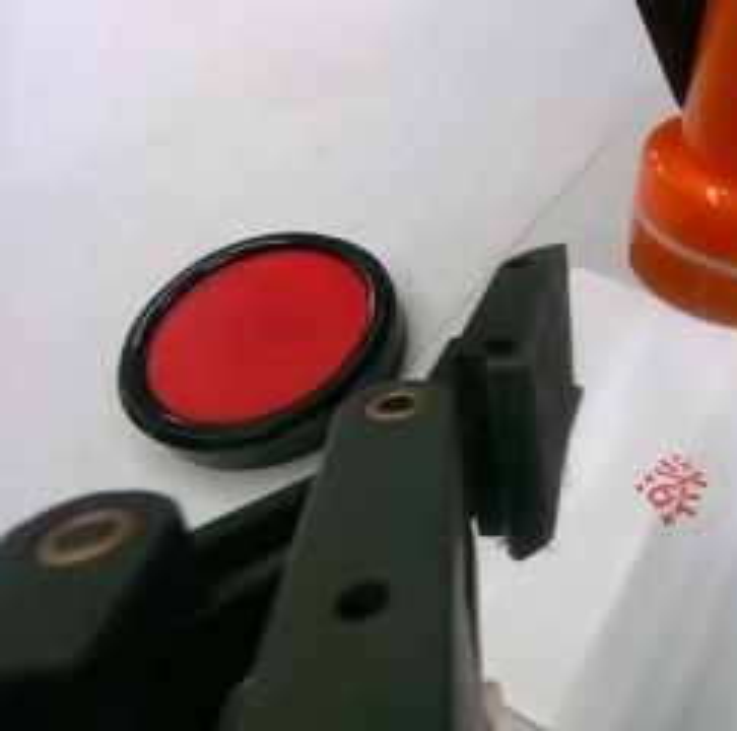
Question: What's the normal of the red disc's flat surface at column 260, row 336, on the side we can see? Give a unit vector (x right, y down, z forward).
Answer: (-0.33, -0.56, -0.76)

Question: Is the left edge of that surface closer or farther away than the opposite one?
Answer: farther away

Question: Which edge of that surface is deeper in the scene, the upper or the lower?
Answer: upper

